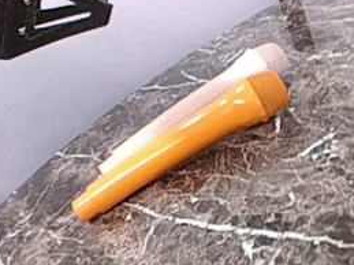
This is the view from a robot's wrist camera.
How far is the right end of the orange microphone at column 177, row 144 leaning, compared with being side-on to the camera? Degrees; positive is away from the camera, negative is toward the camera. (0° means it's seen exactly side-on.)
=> -8
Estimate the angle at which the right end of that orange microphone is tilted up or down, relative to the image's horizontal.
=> 32° up.
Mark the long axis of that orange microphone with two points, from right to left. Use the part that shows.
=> column 283, row 83 and column 75, row 213
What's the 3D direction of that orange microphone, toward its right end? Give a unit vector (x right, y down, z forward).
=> [0.85, -0.52, -0.11]
